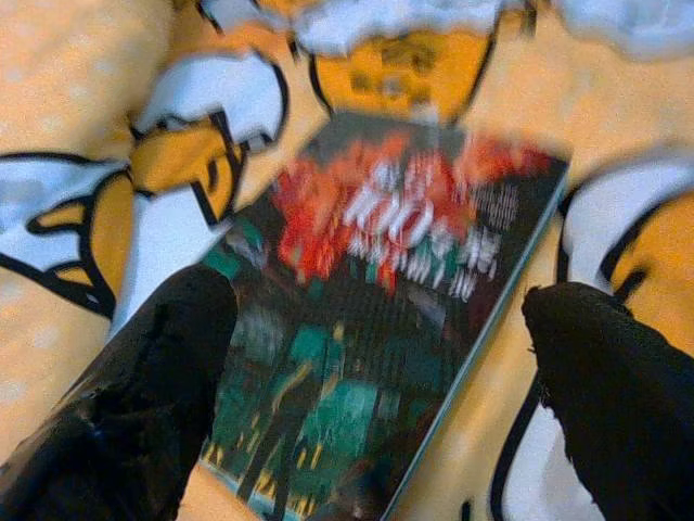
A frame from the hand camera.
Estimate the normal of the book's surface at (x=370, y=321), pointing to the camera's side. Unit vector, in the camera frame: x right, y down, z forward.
[-0.23, -0.57, -0.79]

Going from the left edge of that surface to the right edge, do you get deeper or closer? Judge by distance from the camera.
Closer.

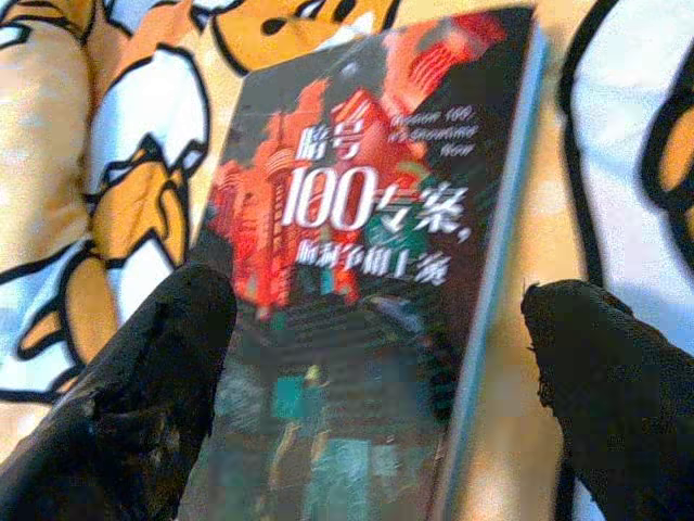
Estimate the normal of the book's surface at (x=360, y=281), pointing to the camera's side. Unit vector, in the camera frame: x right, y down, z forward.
[-0.58, -0.26, -0.77]

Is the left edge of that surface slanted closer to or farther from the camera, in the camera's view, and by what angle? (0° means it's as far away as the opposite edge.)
Farther by 35 degrees.

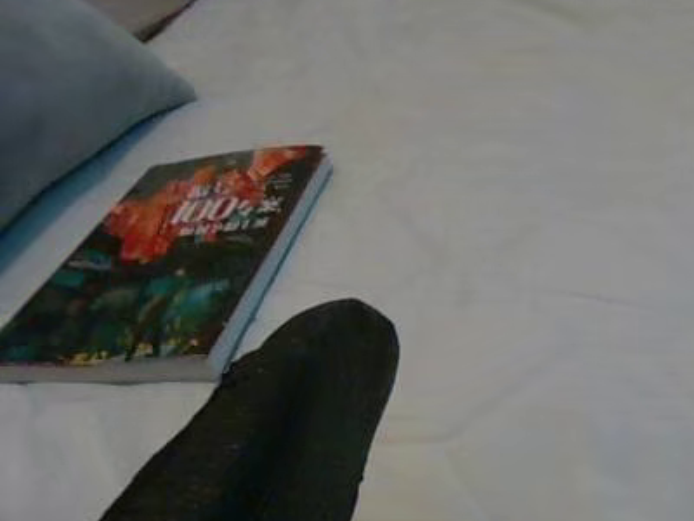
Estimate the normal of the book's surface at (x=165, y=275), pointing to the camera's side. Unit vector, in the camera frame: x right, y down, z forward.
[-0.33, -0.73, -0.59]

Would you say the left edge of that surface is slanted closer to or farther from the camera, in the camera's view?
Farther.

